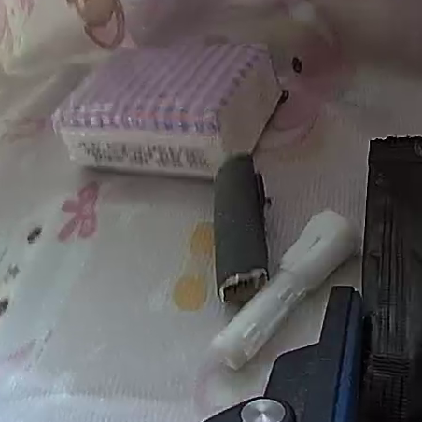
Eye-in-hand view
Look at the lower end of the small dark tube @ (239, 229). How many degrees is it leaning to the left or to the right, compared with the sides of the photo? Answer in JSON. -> {"direction": "right", "degrees": 1}
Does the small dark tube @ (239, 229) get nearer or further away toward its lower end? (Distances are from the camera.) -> nearer
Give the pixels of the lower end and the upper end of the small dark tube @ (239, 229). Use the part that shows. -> (242, 304) and (238, 153)
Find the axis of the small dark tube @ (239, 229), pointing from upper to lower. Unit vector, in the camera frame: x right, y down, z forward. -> (-0.03, 0.73, -0.69)
